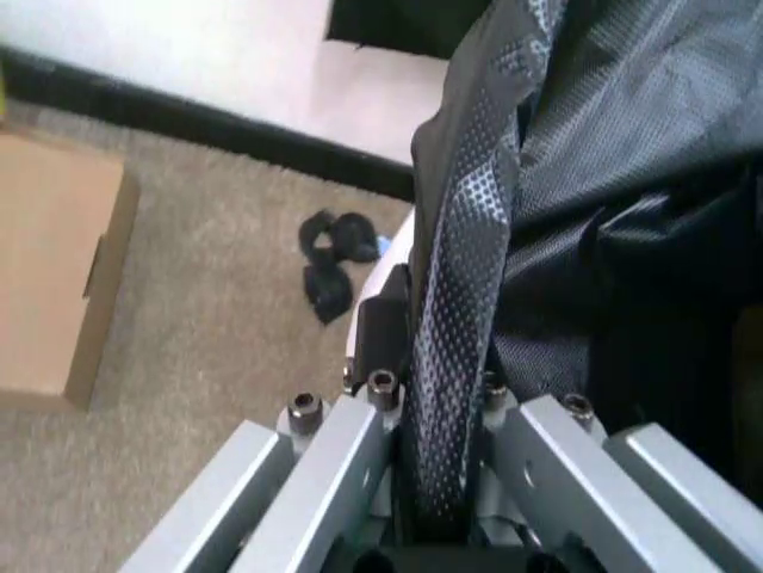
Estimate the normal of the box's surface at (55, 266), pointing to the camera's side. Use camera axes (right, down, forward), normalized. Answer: [0.44, -0.45, -0.78]
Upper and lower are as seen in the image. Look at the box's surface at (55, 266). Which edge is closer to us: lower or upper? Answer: lower
